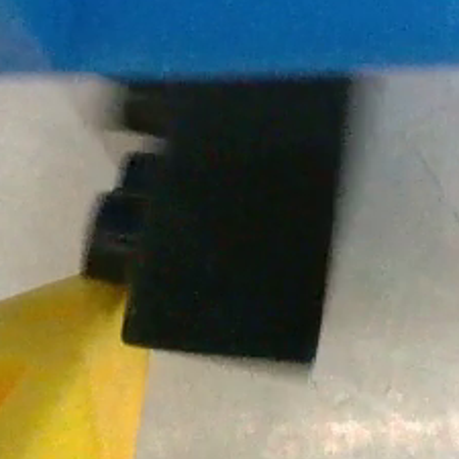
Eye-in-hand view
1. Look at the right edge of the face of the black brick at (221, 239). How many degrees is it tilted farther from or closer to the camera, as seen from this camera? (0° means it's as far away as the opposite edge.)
closer by 5 deg
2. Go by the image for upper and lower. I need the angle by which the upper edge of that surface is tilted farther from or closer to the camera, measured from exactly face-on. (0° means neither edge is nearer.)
closer by 5 deg
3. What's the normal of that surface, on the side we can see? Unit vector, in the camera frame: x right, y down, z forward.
[-0.07, 0.08, -0.99]
